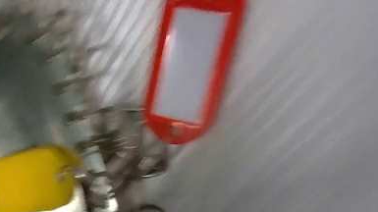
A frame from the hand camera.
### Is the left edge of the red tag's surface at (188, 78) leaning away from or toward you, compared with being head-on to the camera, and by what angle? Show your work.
Normal (right, down, forward): [-0.16, 0.16, -0.97]
Result: away from me by 10°

